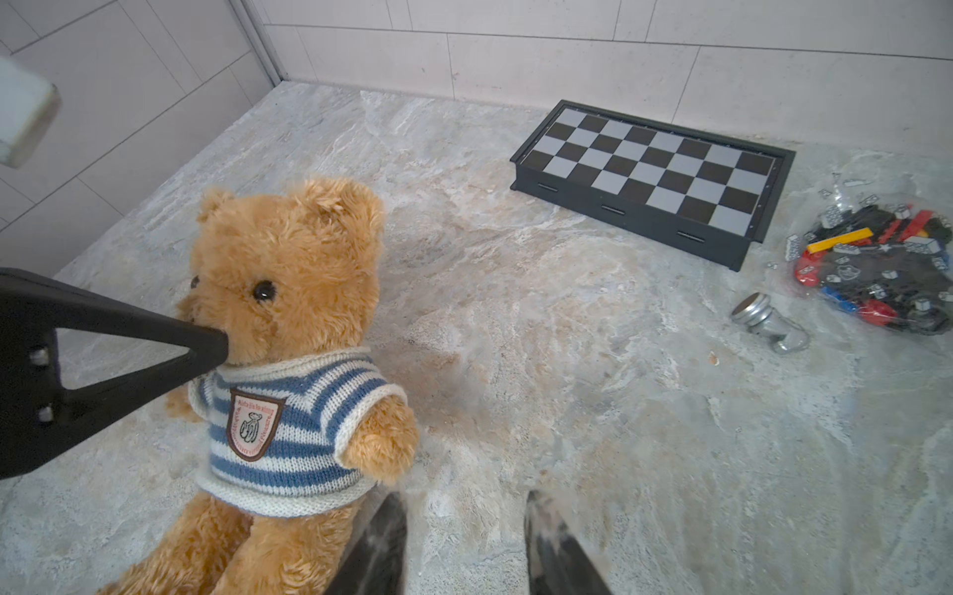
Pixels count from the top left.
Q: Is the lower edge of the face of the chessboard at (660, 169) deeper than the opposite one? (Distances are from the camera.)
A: No.
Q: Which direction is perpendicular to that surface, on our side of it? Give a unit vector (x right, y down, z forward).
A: [-0.10, -0.56, -0.82]
